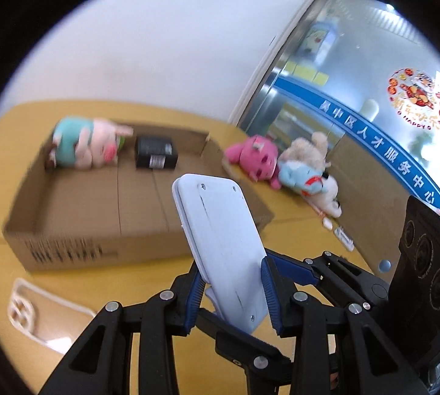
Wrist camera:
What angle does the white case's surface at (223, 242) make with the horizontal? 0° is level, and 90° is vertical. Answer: 27°
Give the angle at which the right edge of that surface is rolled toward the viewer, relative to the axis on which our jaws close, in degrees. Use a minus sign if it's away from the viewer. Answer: -45
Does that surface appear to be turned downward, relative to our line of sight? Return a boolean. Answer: false
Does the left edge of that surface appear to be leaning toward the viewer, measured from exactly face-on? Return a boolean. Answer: true
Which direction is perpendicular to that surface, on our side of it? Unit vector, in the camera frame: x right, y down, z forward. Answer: (0.66, -0.36, -0.66)
